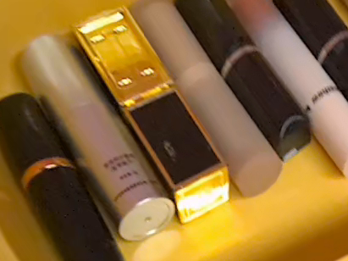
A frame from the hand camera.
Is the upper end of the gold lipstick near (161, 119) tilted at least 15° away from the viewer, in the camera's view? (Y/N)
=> Y
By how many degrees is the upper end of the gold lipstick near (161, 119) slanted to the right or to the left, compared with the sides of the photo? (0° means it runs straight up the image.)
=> 30° to the left
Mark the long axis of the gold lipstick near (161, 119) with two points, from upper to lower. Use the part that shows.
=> (100, 13) and (213, 210)
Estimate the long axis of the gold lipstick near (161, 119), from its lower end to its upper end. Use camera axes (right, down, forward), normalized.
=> (-0.42, -0.70, 0.58)
